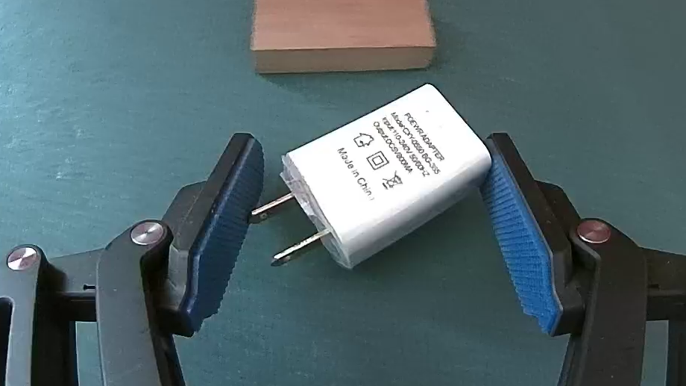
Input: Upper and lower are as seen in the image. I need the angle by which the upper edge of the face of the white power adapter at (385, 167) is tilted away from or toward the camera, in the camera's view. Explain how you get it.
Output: Normal (right, down, forward): (0.01, -0.34, -0.94)
Result: 23° away
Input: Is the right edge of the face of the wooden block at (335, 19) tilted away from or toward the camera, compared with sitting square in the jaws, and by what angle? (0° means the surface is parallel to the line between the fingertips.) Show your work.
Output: Normal (right, down, forward): (0.07, -0.29, -0.95)
Line between the fingertips: (1.00, 0.01, -0.05)
Result: 7° away
